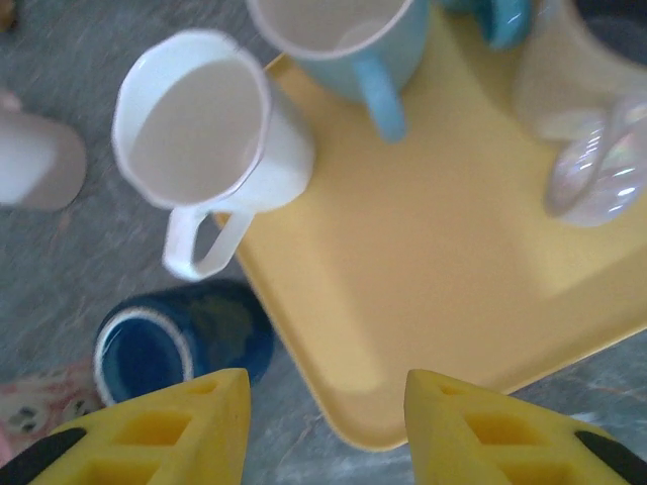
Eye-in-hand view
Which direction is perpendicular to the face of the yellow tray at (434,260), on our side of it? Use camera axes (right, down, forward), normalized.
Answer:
x=-0.30, y=0.00, z=-0.95
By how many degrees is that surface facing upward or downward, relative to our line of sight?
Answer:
down by 2 degrees
